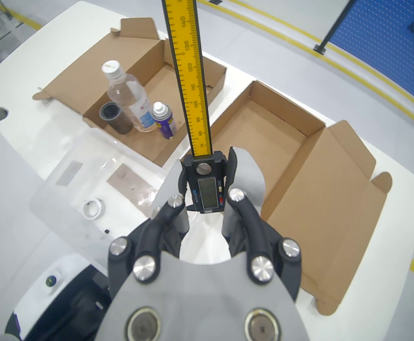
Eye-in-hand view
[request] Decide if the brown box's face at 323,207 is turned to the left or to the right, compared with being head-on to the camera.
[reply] right
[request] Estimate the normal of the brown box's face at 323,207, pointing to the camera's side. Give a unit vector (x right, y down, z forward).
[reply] [0.26, -0.06, -0.96]
